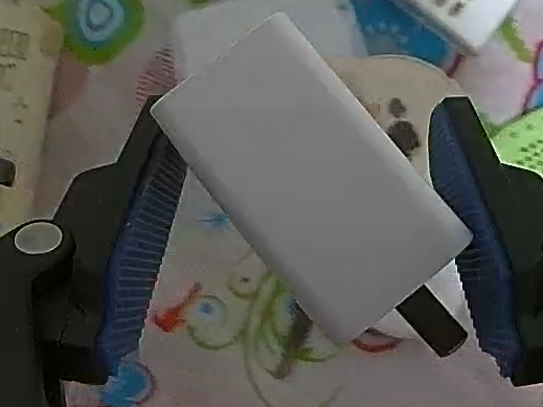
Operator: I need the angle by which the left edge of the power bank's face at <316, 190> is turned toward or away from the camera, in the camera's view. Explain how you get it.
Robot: Normal (right, down, forward): (-0.12, 0.06, -0.99)
Result: Away by 3 degrees
